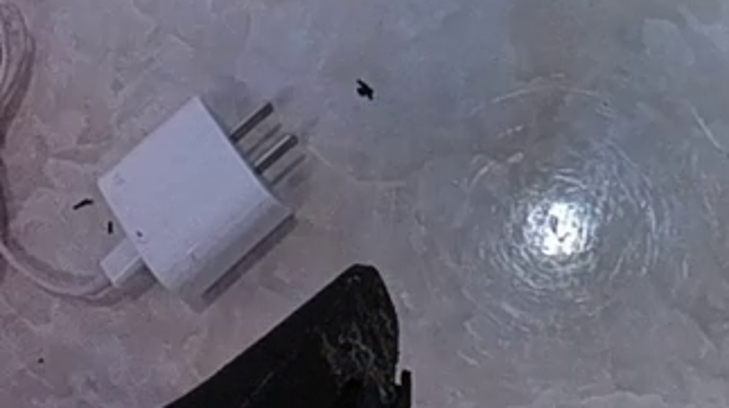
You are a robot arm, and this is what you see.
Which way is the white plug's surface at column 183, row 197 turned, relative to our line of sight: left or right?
left
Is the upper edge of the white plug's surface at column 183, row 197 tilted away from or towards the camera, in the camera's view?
away
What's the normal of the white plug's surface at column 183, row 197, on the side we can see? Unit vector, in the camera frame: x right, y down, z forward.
[-0.16, -0.22, -0.96]
